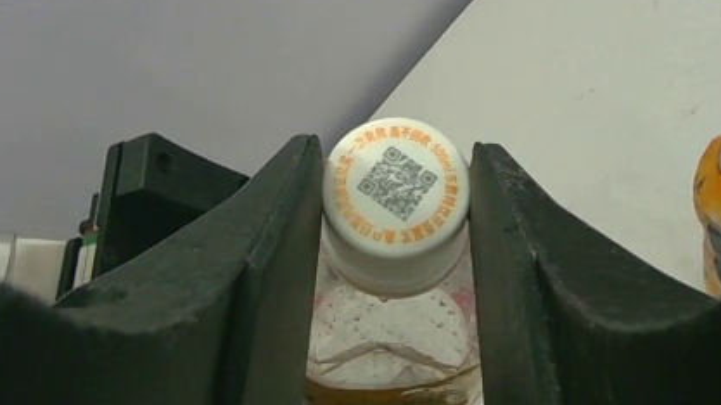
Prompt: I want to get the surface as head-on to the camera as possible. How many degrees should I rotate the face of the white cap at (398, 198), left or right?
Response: 0°

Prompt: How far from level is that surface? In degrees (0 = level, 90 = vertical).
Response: 24°

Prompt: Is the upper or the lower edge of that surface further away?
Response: upper

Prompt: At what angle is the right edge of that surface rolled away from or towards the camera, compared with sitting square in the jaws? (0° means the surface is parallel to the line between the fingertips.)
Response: 0°

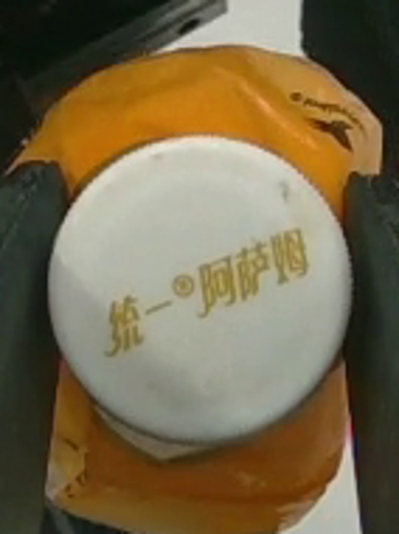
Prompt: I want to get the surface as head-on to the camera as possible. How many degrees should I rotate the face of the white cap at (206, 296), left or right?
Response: turn it 1° right

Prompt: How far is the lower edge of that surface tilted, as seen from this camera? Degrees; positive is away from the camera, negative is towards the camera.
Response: -1

